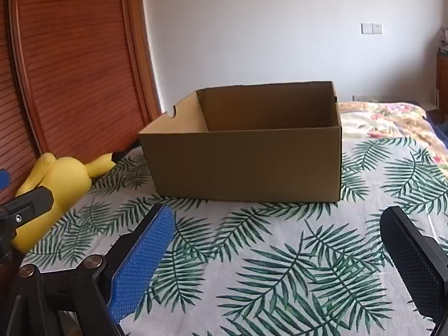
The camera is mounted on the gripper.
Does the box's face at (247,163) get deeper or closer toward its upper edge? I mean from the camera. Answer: closer
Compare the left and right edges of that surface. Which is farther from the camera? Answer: left
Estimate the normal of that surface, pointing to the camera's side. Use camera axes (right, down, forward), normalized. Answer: [-0.30, 0.57, -0.77]
